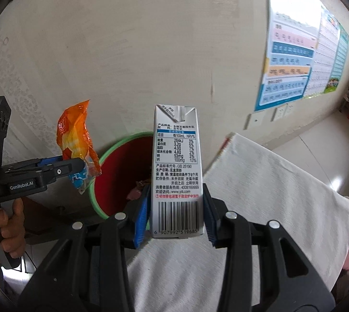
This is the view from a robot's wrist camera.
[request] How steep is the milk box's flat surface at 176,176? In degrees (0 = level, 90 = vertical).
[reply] 20°
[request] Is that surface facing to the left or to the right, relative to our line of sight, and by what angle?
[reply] right by 8°
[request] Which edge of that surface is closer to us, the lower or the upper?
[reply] lower
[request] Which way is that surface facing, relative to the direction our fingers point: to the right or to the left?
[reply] right
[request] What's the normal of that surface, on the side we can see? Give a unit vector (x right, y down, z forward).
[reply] (0.13, -0.33, -0.94)
